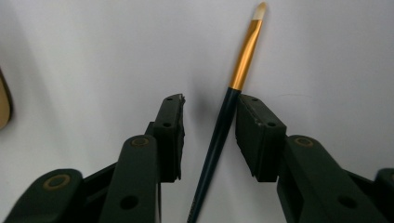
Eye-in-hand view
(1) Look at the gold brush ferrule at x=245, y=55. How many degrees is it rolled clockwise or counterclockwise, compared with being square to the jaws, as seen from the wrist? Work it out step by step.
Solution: Ends: upper x=257, y=18; lower x=235, y=89
Axis, lower to upper (right, down, forward): (0.26, -0.94, -0.23)
Fingers: (0.00, -0.32, 0.95)
Result: clockwise by 15°
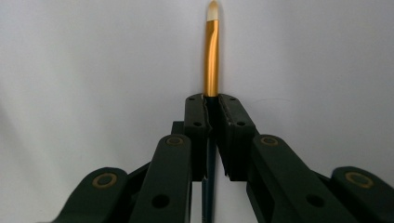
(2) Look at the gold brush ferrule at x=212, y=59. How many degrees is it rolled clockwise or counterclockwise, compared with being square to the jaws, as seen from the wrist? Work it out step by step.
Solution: Ends: upper x=212, y=20; lower x=211, y=96
Axis, lower to upper (right, down, forward): (0.00, -0.97, -0.22)
Fingers: (0.00, -0.32, 0.95)
Result: 0°
